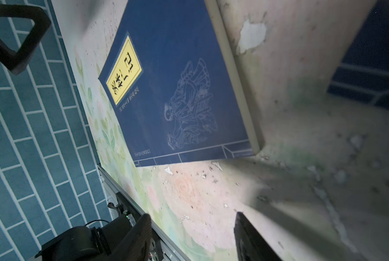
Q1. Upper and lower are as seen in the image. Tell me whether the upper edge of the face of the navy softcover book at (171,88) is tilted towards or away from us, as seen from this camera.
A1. towards us

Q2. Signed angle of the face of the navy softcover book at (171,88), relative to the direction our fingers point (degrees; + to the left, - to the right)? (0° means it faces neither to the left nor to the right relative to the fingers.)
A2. 44

